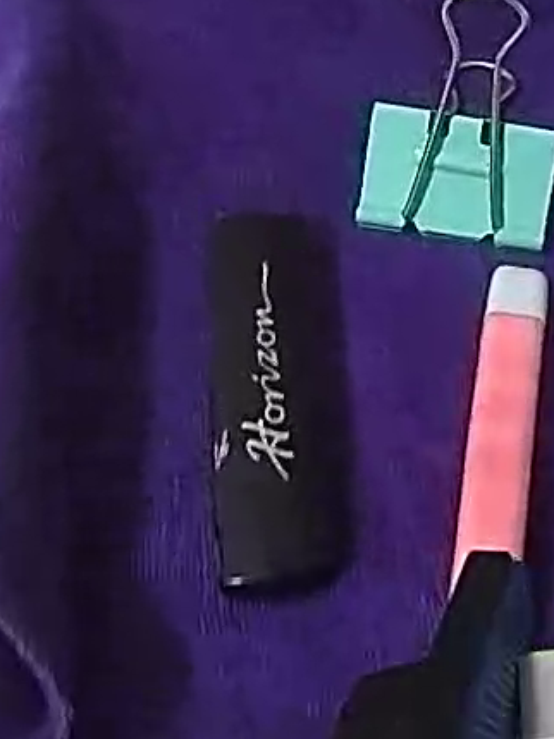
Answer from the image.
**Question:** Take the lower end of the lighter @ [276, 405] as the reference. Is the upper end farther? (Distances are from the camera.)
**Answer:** Yes

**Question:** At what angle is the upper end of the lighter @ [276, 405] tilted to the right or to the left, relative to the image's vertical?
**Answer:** 1 deg left

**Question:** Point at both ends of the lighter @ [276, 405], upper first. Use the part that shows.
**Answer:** [276, 213] and [285, 596]

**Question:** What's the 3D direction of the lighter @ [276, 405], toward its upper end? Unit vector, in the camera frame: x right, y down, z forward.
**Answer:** (-0.01, -0.86, 0.51)

